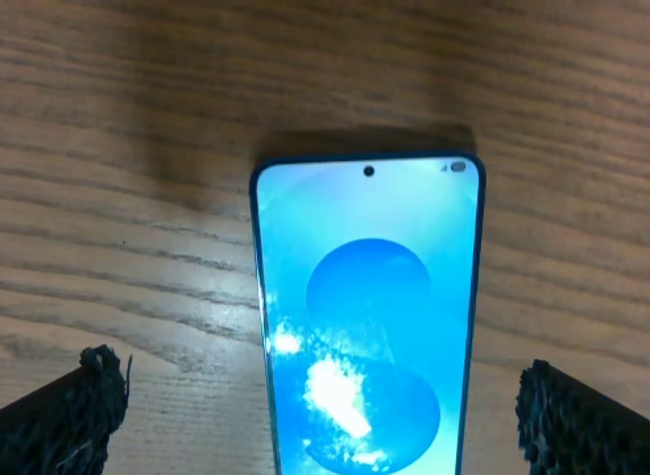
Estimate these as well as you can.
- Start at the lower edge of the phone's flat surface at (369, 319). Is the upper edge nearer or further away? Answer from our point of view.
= Nearer.
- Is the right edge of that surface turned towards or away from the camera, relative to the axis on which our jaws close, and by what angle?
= Away by 2 deg.
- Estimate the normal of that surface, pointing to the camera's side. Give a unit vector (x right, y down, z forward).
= (0.04, 0.32, -0.95)
